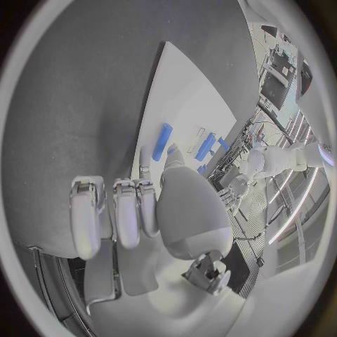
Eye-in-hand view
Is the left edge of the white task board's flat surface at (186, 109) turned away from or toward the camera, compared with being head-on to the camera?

toward

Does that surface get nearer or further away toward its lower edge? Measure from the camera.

further away

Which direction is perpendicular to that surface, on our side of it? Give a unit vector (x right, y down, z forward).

(0.55, 0.69, -0.47)

